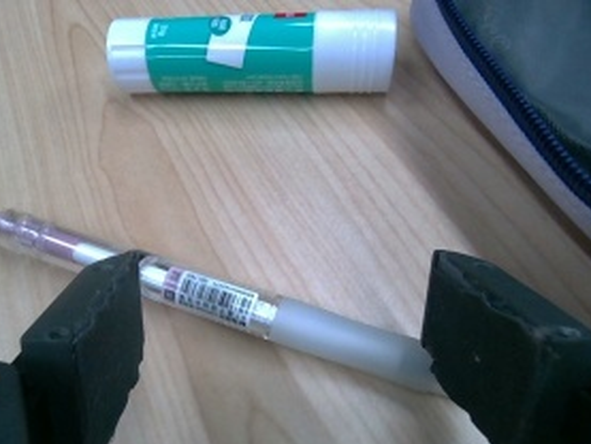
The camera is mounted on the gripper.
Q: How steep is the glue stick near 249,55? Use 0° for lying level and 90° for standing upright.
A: 0°
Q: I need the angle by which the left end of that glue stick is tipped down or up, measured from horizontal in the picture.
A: down by 1°
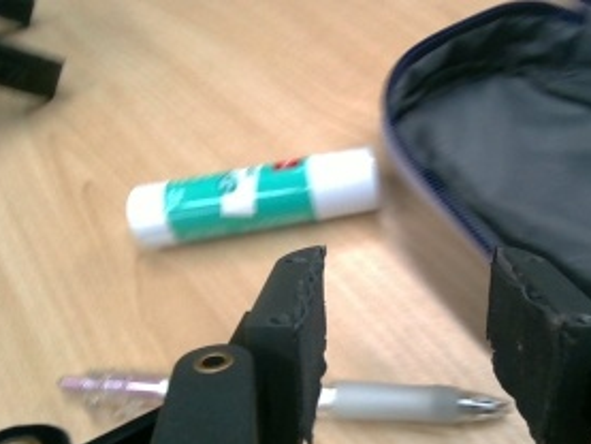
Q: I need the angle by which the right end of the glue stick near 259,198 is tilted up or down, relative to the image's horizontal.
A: up by 10°
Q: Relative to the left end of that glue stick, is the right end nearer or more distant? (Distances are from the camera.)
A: nearer
